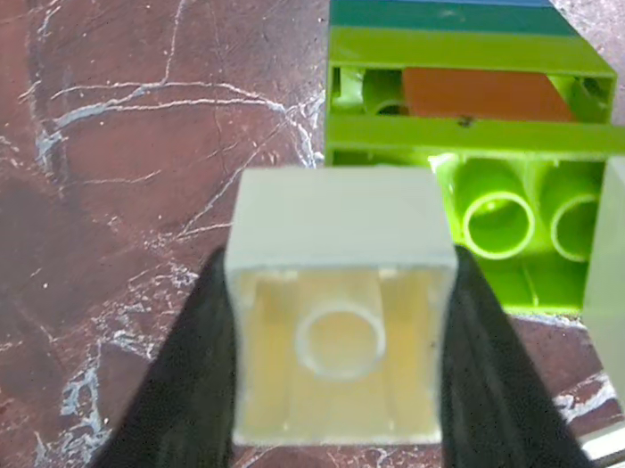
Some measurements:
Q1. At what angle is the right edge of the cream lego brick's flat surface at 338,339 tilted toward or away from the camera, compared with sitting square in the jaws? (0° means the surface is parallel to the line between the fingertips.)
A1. 1° away

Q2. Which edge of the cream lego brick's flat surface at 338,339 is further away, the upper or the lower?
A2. lower

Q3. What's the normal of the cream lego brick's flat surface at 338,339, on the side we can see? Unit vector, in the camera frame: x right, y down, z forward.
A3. (-0.02, 0.56, -0.83)

